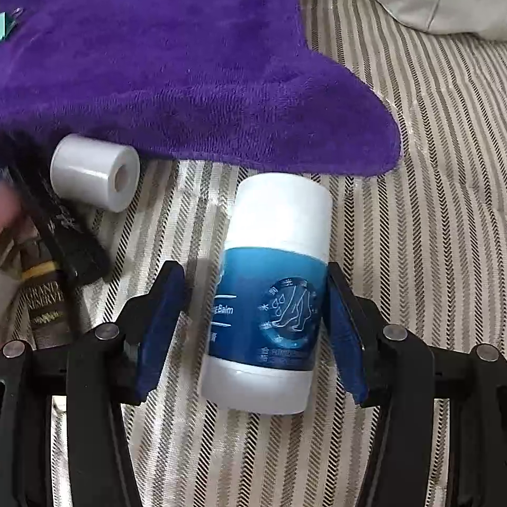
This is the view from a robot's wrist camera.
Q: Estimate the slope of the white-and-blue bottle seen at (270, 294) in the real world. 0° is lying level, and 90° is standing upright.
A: 5 degrees
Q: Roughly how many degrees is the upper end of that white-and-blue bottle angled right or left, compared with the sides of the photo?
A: right by 9 degrees
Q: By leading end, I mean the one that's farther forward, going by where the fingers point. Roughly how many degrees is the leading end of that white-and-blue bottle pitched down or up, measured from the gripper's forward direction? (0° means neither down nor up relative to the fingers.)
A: up by 54 degrees
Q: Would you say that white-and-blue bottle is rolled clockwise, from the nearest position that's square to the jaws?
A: yep
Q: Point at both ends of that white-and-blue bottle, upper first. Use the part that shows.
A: (288, 174) and (250, 412)
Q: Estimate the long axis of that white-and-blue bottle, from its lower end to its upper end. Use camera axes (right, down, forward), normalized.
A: [0.16, -0.97, 0.17]
